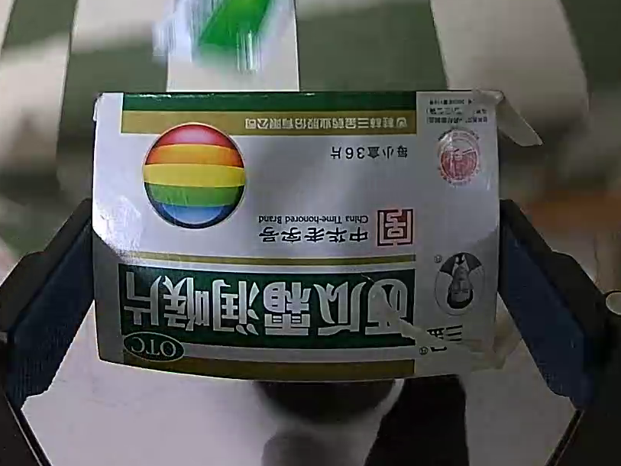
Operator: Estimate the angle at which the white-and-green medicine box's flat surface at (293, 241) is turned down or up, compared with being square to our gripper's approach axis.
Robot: 27° up
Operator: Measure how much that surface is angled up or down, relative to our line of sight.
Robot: 7° down
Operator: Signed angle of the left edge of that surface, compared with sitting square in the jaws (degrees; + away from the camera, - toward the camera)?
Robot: 1
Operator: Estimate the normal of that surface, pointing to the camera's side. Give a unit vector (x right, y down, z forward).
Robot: [0.01, 0.11, -0.99]
